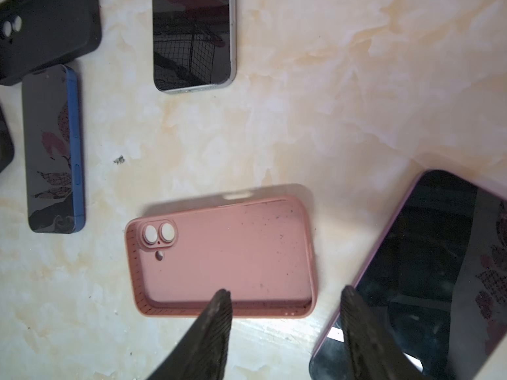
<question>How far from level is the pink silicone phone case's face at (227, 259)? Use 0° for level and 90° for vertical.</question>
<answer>0 deg.</answer>
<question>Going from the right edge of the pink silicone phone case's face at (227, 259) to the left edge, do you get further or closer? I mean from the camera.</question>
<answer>Further.</answer>
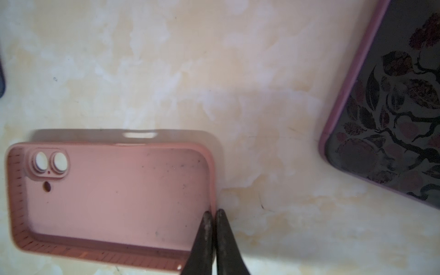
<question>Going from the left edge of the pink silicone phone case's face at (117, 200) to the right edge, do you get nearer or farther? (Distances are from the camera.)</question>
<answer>Nearer.</answer>
